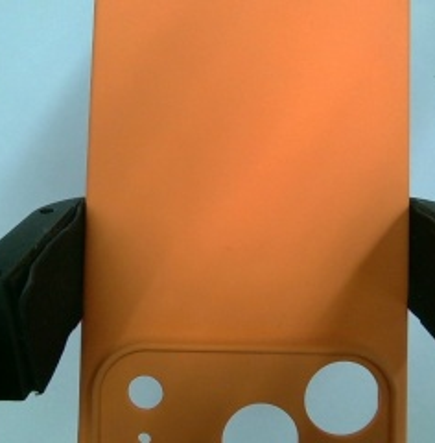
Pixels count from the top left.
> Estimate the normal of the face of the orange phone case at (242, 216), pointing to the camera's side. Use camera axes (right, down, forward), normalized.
(0.00, -0.05, -1.00)
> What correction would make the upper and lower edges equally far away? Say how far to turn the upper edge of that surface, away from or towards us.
Turn it 4 degrees towards us.
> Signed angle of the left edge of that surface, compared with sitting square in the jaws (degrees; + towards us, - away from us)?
0
